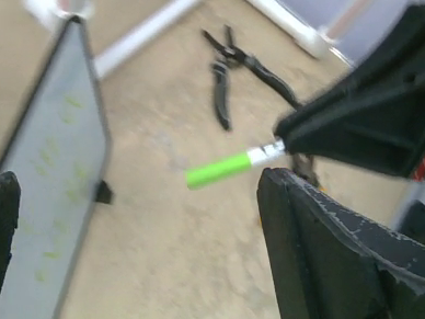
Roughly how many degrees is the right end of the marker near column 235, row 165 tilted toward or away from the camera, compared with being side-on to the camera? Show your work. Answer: Ends: right column 285, row 148; left column 186, row 181
Axis, left to right (right, down, forward): x=0.94, y=-0.31, z=0.14
Result: Away from the camera by 10°.
